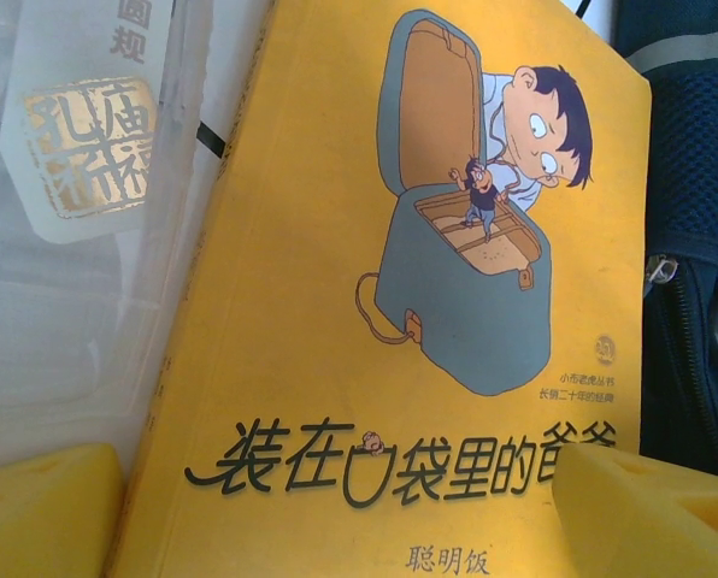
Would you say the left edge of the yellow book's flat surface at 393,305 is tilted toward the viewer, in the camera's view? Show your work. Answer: Normal (right, down, forward): x=0.53, y=-0.06, z=-0.85
Result: Yes
